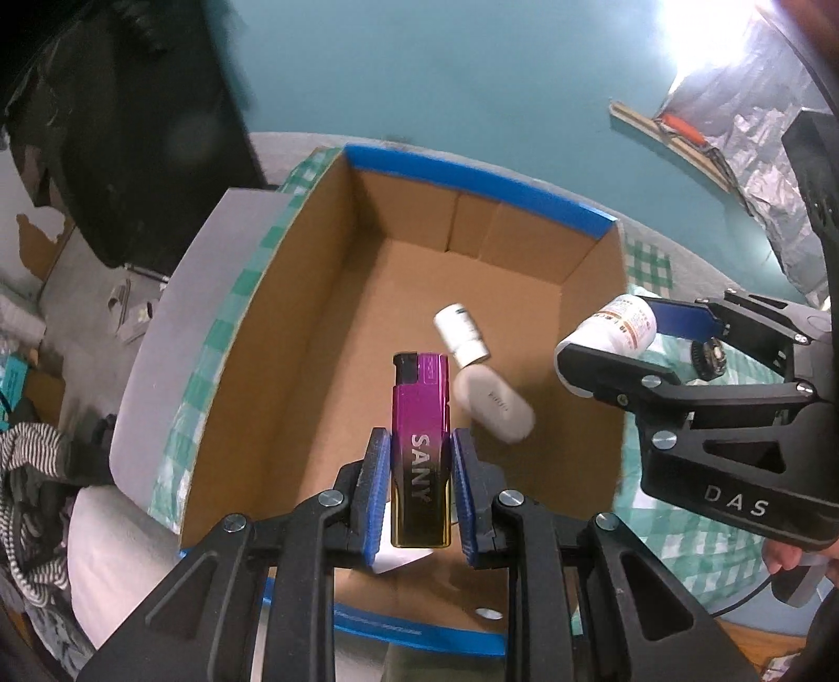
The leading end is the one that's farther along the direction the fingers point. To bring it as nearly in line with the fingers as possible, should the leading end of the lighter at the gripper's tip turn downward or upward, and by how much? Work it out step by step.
Ends: upper (x=420, y=352); lower (x=420, y=547)
Axis, lower to upper (right, down, forward): [0.00, -0.98, 0.20]
Fingers: [-0.02, -0.23, 0.97]
Result: turn it downward by 65°
